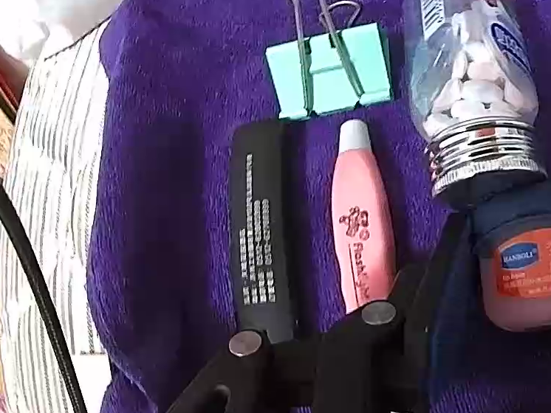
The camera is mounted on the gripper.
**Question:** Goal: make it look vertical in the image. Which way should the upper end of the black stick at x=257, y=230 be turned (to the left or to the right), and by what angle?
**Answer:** turn it 3° to the right

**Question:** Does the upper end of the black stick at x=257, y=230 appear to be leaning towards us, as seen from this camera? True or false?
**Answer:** false

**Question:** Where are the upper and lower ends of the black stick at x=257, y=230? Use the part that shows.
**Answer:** x=258, y=118 and x=268, y=343

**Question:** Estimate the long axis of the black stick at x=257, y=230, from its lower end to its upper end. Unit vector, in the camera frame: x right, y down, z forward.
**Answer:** [-0.01, -0.93, 0.36]

